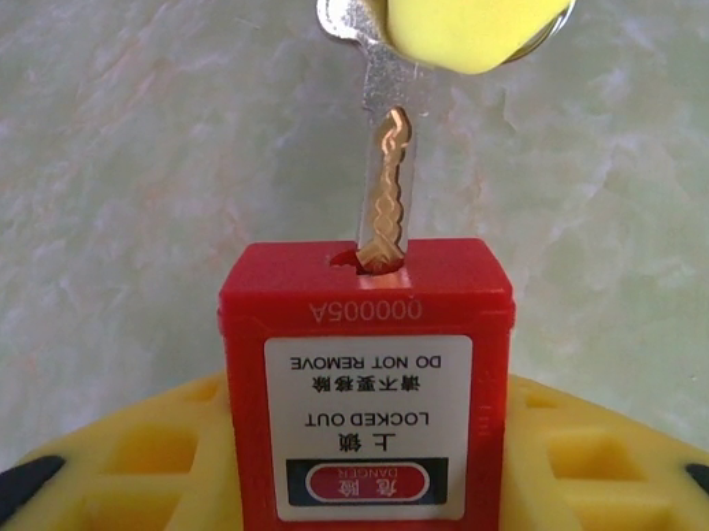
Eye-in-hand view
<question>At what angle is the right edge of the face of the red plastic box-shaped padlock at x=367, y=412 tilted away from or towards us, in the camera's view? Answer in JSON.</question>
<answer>{"direction": "away", "degrees": 1}</answer>
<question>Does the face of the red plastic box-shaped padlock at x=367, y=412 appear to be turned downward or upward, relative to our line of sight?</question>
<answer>Down</answer>
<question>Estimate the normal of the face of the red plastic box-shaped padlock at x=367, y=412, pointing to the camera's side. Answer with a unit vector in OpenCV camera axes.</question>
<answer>[0.00, 0.35, -0.94]</answer>
